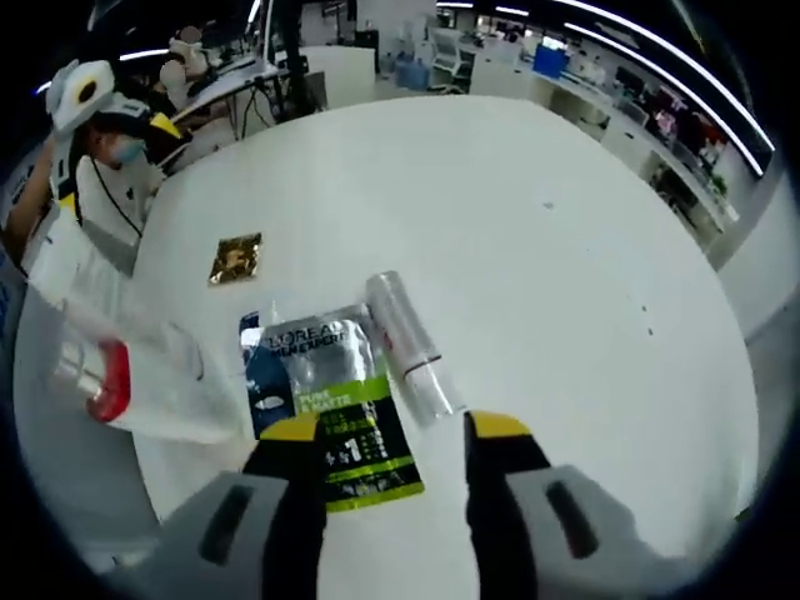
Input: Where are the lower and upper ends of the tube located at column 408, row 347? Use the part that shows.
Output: column 443, row 419 and column 374, row 275
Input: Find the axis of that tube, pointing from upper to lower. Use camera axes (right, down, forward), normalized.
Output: (0.40, 0.80, -0.44)
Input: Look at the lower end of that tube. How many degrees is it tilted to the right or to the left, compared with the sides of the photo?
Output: 26° to the right
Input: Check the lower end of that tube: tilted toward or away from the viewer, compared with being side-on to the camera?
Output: toward the viewer
